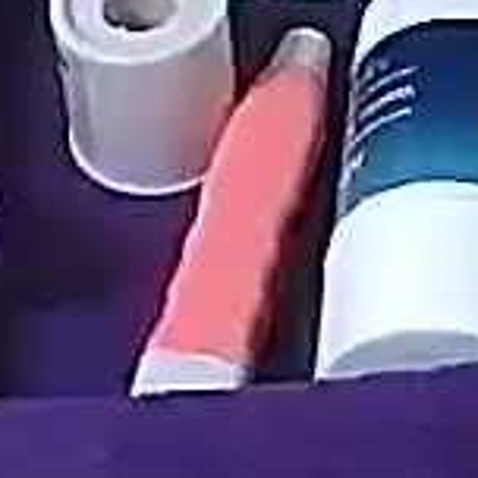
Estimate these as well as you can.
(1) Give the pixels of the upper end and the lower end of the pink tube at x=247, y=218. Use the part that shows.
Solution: x=308, y=29 and x=188, y=408
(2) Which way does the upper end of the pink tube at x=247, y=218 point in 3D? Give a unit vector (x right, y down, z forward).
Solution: (0.23, -0.71, 0.66)
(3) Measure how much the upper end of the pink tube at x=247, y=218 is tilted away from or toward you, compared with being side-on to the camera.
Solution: 43 deg away.
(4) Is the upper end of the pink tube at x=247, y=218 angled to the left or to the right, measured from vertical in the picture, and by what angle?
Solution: 18 deg right.
